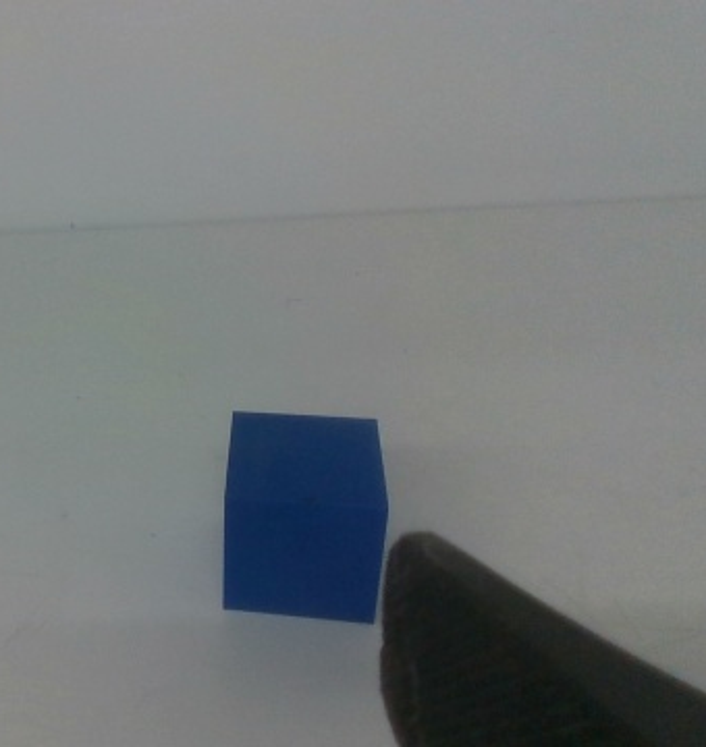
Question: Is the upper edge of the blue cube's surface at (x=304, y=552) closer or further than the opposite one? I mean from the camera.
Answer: Closer.

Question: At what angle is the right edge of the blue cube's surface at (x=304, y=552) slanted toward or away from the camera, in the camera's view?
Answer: 0°.

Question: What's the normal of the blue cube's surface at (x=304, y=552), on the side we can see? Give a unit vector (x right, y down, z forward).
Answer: (0.05, 0.56, -0.83)

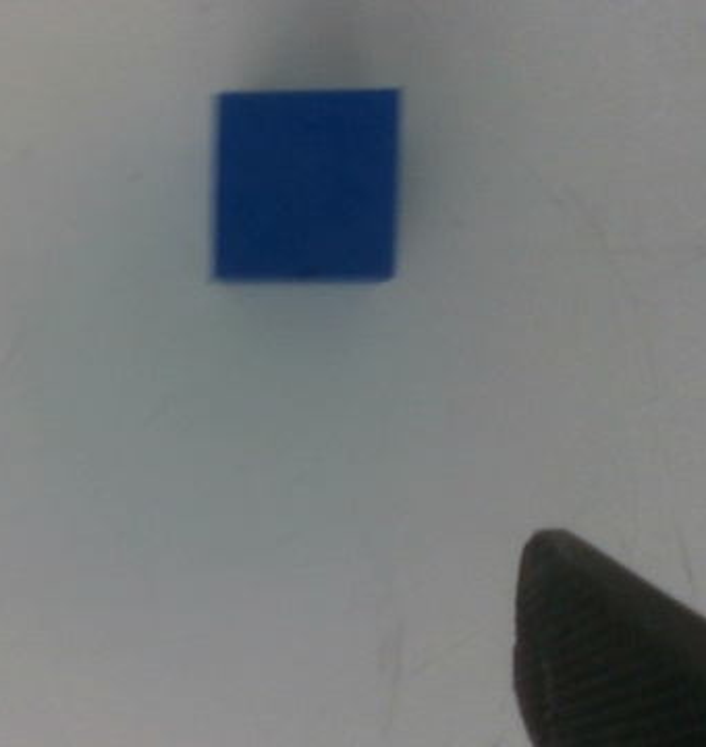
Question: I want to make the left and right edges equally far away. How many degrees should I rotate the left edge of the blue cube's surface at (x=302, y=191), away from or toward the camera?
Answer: 0°.

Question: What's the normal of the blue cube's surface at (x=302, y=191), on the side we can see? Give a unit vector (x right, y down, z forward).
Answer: (0.06, 0.04, -1.00)

